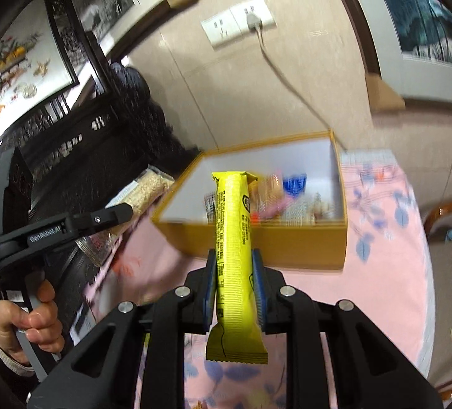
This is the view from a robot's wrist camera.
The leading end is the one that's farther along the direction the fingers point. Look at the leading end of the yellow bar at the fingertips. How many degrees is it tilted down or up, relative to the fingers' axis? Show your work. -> Ends: upper (232, 171); lower (236, 366)
Axis, lower to upper (right, down, forward): x=0.01, y=-0.82, z=0.58
Fingers: x=0.05, y=-0.25, z=0.97
Result: 40° up.
